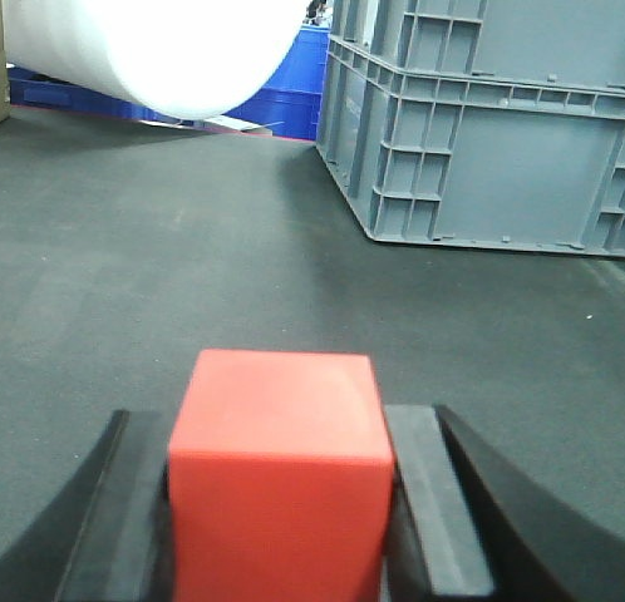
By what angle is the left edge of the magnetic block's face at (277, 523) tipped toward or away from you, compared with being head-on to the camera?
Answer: Toward by 1°.
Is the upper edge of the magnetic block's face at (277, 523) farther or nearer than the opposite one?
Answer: Nearer.
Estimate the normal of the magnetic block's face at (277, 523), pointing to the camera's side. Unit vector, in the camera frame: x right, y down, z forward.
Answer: [0.07, 0.42, -0.91]
